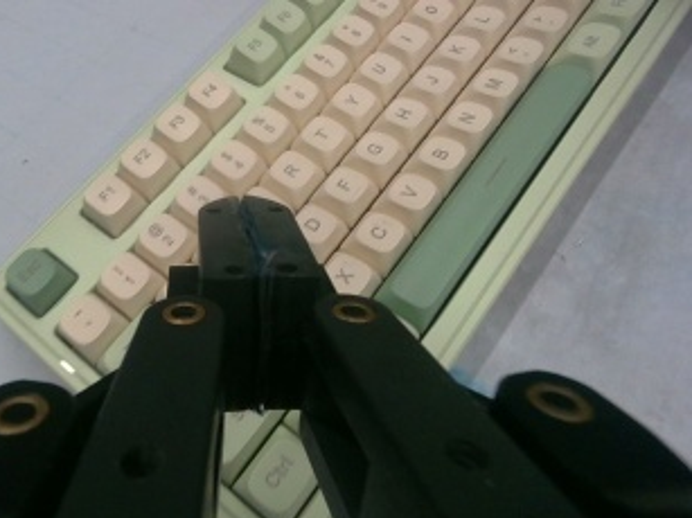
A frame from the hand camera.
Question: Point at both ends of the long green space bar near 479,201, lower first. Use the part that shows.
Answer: 396,316 and 583,60

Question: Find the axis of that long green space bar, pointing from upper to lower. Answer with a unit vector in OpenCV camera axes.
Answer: [-0.56, 0.72, -0.41]

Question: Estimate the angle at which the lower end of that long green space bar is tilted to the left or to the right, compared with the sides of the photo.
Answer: 36° left.

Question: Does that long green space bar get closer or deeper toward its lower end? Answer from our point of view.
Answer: Closer.

